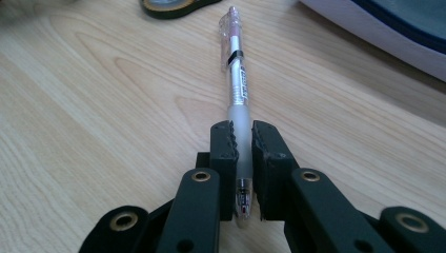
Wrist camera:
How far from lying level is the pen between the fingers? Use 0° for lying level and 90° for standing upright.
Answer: 2 deg
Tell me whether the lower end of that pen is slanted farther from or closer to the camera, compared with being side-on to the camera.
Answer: closer
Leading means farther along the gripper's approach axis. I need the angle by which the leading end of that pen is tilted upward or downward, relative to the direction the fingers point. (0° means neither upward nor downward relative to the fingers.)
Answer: 43 deg up
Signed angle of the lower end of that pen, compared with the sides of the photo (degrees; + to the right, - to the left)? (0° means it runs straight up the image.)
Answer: 6
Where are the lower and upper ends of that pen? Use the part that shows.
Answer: (251, 219) and (227, 7)
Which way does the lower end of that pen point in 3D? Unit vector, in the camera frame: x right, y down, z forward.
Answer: [0.06, 0.86, -0.50]
